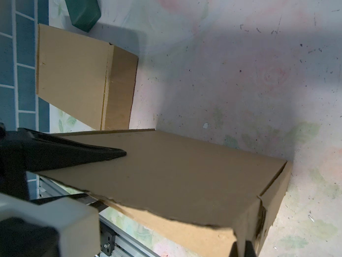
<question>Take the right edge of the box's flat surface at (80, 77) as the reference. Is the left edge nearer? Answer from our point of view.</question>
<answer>No</answer>
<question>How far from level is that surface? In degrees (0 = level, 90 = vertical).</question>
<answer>0°</answer>
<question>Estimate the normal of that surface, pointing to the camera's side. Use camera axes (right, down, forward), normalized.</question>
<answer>x=-0.70, y=-0.01, z=-0.71</answer>
